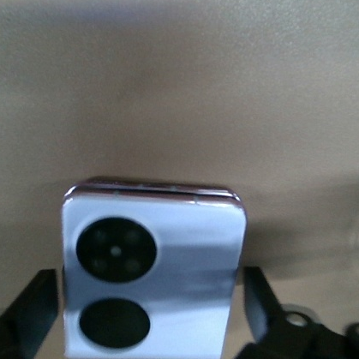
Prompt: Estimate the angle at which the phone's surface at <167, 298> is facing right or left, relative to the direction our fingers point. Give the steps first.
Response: Normal (right, down, forward): x=0.06, y=0.37, z=-0.93
Fingers: x=-0.03, y=-0.19, z=0.98
Result: Right by 2°.

